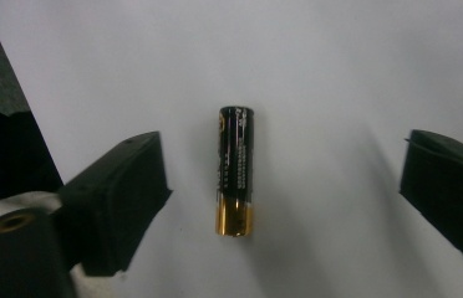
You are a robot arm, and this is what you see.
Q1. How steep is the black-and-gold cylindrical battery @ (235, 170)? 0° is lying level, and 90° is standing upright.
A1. 2 deg

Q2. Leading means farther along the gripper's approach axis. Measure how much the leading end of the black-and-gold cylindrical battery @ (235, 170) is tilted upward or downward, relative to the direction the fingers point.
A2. 69 deg upward

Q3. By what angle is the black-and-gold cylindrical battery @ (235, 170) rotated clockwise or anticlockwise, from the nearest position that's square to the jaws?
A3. 1 deg anticlockwise

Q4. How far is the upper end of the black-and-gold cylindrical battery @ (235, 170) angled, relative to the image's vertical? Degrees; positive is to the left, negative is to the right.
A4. 0

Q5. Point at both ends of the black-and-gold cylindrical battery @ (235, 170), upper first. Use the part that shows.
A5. (235, 106) and (236, 236)

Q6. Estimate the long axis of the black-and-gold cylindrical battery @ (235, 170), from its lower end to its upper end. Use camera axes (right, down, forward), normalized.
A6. (-0.01, -1.00, 0.05)

